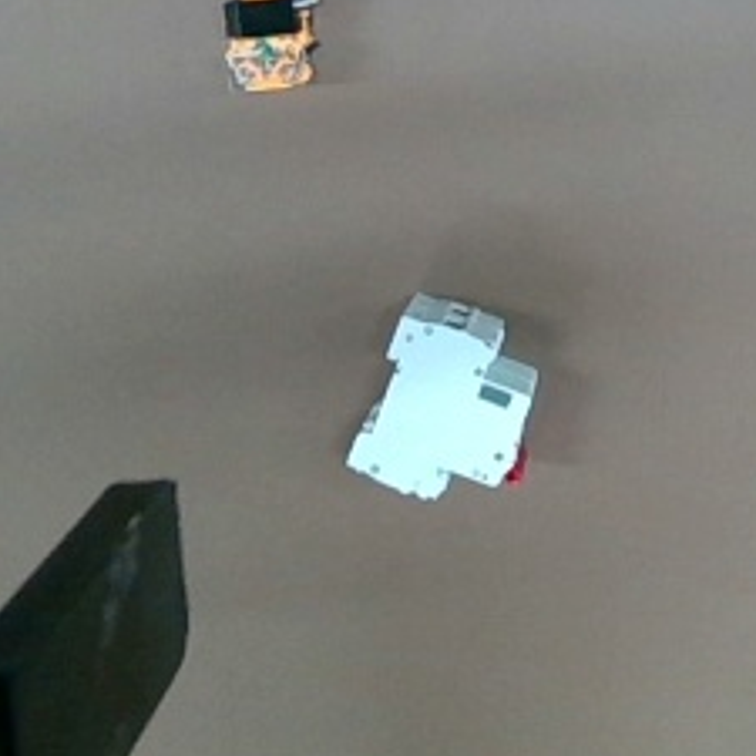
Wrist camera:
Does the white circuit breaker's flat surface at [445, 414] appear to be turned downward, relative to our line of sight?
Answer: yep
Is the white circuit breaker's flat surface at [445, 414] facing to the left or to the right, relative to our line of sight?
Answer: to the left
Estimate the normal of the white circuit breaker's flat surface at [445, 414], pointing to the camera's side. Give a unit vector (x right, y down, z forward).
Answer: x=-0.19, y=0.32, z=-0.93
